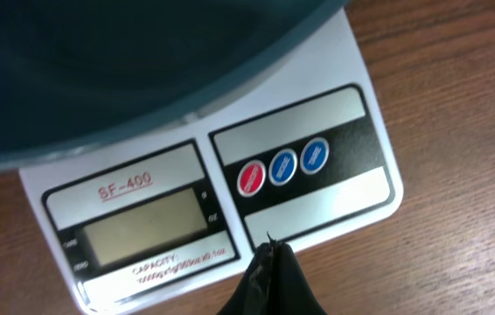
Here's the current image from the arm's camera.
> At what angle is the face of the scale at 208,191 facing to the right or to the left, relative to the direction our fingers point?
4° to the right
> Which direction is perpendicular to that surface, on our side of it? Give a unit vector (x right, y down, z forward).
(-0.05, 0.07, -1.00)
